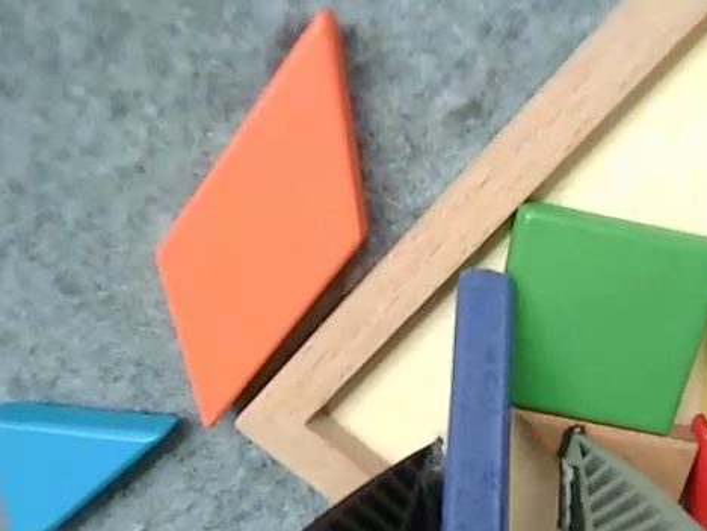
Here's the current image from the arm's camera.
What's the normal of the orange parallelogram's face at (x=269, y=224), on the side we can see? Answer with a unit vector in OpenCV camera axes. [-0.20, 0.26, -0.94]
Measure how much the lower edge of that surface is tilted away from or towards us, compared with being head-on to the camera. 13 degrees away
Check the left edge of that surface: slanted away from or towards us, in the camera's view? Away
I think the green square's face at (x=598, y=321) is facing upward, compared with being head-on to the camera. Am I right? No
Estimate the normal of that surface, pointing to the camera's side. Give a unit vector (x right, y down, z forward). [-0.20, 0.26, -0.95]
